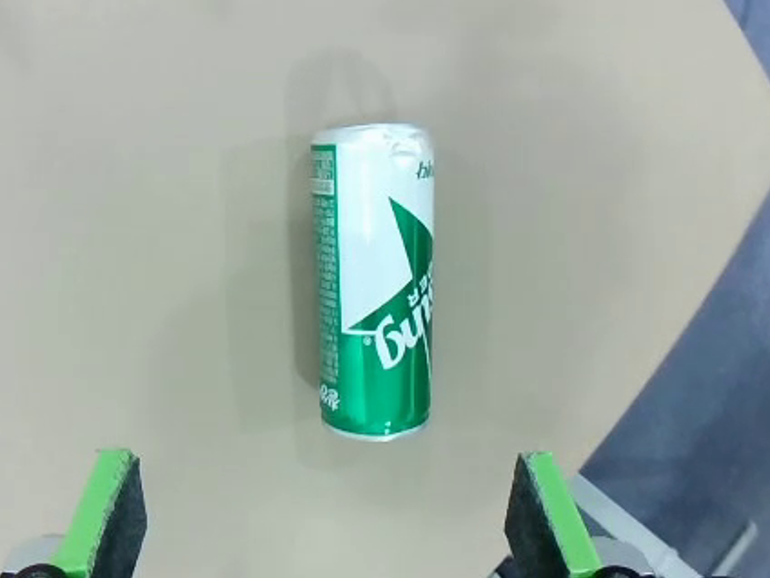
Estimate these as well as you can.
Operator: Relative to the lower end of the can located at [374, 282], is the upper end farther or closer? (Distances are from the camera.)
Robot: closer
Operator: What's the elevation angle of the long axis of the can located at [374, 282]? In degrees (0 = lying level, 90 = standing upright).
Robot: 2 deg
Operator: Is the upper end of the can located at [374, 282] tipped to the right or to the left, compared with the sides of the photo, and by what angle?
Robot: 3 deg left
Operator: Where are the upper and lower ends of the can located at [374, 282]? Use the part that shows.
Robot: [364, 124] and [383, 440]
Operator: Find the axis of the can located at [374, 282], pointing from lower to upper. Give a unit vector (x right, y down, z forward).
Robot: (-0.05, -0.98, -0.21)
